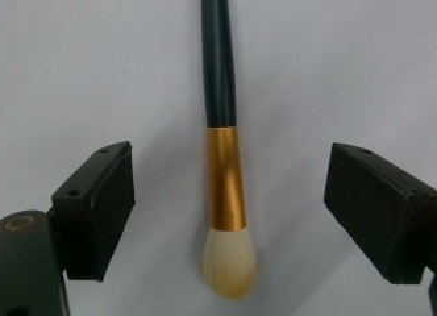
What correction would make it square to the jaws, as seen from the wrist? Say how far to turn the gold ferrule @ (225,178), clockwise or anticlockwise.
turn it 4° clockwise

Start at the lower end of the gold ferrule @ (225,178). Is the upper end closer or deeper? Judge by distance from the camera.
closer

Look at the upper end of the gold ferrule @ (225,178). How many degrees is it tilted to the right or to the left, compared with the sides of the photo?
3° left

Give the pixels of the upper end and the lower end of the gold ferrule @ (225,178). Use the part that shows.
(223,127) and (228,231)

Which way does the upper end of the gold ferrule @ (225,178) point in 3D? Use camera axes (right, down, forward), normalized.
x=-0.05, y=-0.98, z=-0.20

